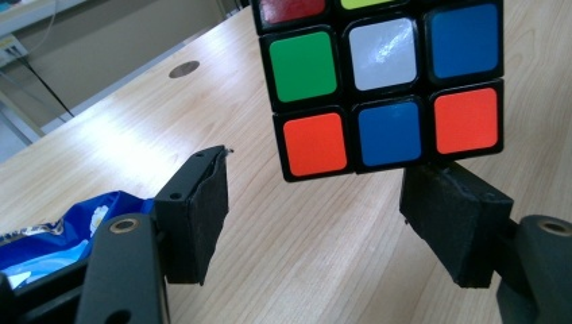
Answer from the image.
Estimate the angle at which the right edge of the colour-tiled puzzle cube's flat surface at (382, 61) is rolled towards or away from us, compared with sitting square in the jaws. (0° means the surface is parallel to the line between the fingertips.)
3° towards us

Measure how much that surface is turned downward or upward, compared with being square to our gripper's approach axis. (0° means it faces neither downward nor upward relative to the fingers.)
3° downward

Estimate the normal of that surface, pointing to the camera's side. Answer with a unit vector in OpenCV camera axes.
x=-0.05, y=0.35, z=-0.94

